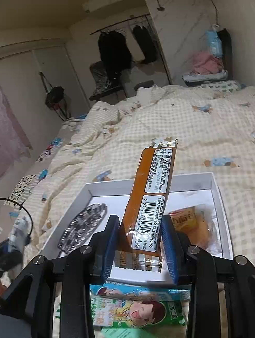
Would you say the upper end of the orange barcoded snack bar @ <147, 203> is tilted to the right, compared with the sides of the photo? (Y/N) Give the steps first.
Ends: upper <163, 136>; lower <130, 269>
Result: Y
